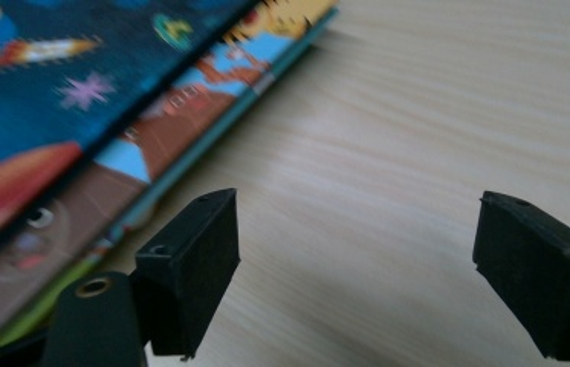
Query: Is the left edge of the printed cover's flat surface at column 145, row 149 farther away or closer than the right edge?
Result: farther away
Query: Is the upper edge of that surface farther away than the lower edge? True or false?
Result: true
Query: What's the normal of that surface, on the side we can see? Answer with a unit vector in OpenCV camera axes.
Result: [-0.12, -0.51, -0.85]
